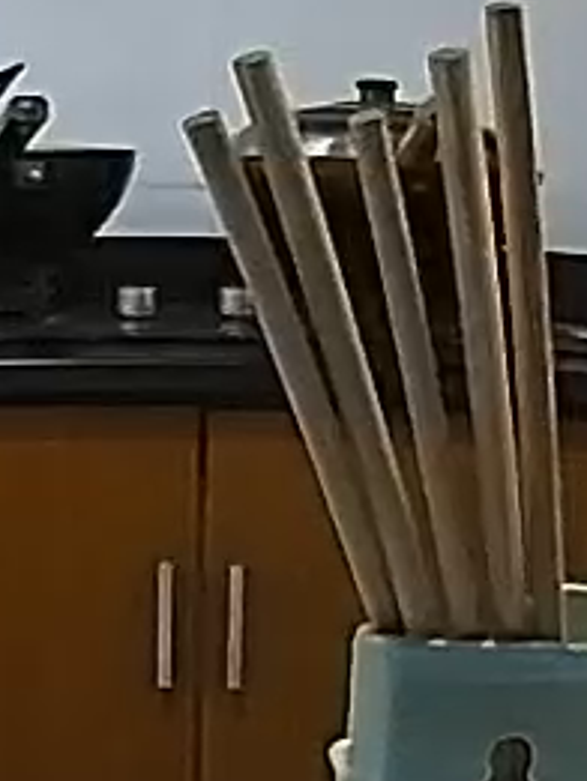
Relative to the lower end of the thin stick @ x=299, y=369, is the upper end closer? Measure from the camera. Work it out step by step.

Ends: upper x=200, y=111; lower x=392, y=631
Axis, lower to upper (right, down, forward): x=-0.31, y=-0.86, z=-0.40
Result: Yes

